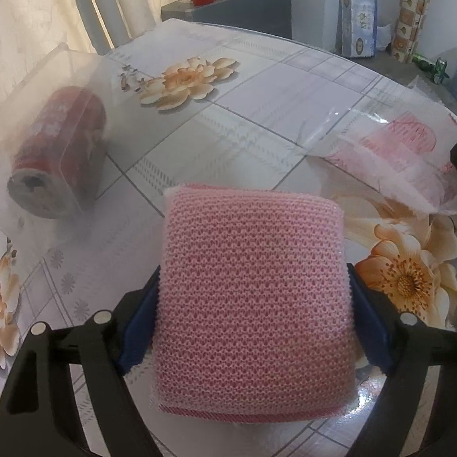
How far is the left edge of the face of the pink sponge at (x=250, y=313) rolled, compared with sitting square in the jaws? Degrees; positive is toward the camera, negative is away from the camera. -1
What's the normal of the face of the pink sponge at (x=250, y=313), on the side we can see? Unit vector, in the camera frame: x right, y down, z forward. x=-0.09, y=-0.31, z=-0.95
